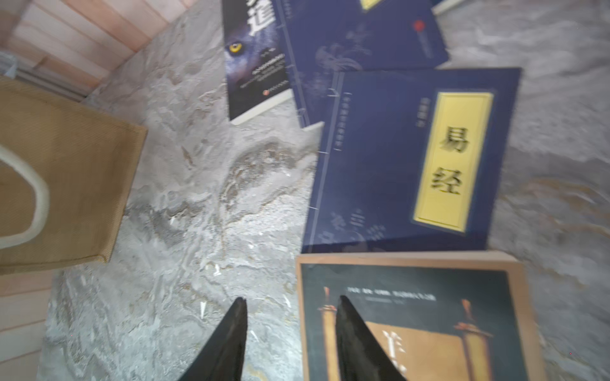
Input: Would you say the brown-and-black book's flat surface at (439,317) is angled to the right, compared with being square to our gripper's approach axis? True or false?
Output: false
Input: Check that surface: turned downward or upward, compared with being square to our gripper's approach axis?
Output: up
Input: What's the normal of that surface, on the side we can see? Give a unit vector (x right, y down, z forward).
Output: (-0.45, -0.06, -0.89)
